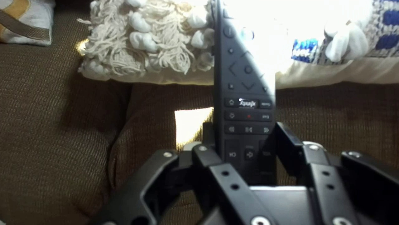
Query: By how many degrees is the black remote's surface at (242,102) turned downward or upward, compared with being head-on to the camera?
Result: 8° up
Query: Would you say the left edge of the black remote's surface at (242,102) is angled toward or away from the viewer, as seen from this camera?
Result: toward
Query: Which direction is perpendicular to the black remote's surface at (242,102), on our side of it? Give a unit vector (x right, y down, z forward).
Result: [0.16, -0.09, -0.98]
